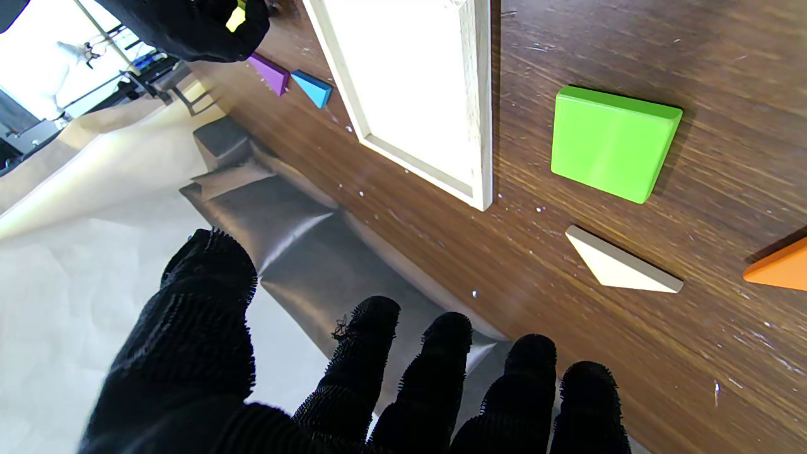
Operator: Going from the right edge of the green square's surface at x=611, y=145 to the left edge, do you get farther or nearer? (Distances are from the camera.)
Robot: Farther
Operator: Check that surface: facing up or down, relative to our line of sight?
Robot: Down
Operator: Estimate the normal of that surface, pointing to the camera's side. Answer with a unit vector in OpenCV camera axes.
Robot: [-0.69, 0.66, -0.29]
